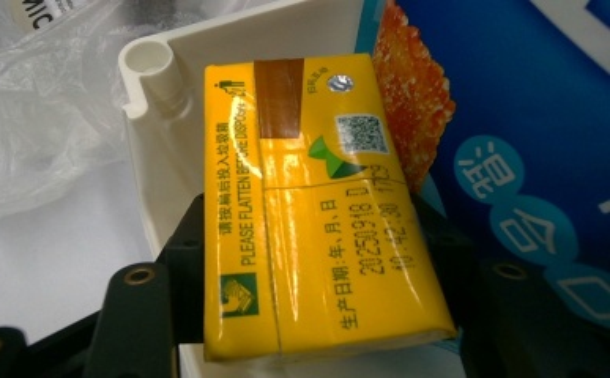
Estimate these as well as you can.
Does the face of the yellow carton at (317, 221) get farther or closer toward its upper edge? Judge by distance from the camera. farther
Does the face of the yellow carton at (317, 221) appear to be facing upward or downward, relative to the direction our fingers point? up
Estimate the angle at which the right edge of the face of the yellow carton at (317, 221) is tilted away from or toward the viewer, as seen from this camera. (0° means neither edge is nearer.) away by 2 degrees
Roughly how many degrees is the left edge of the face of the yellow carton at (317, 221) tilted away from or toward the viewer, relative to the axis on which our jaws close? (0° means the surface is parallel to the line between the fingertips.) away by 5 degrees
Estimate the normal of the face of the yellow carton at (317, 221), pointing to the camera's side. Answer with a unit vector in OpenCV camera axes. [0.00, -0.42, -0.91]
